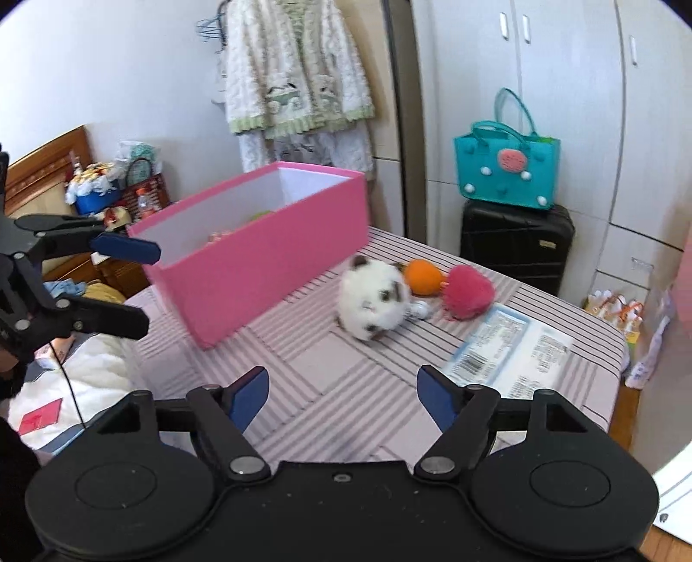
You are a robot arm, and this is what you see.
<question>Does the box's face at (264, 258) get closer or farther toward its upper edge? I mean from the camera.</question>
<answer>closer</answer>
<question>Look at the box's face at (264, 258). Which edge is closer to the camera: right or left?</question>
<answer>left</answer>
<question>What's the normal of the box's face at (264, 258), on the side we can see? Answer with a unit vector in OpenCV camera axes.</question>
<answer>[0.72, 0.35, -0.60]</answer>
